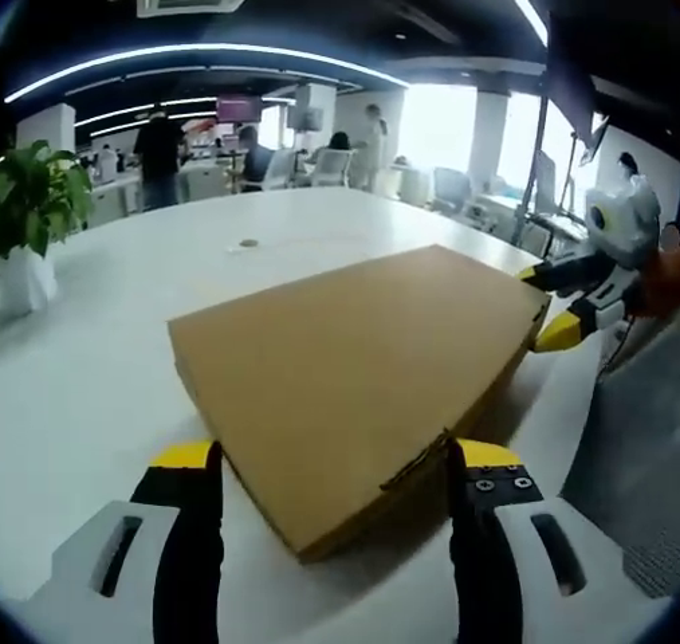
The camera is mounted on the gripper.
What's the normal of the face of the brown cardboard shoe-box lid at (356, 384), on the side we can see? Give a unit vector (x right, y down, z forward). [0.08, -0.82, -0.56]
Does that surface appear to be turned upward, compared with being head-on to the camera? Yes
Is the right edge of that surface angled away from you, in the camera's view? Yes
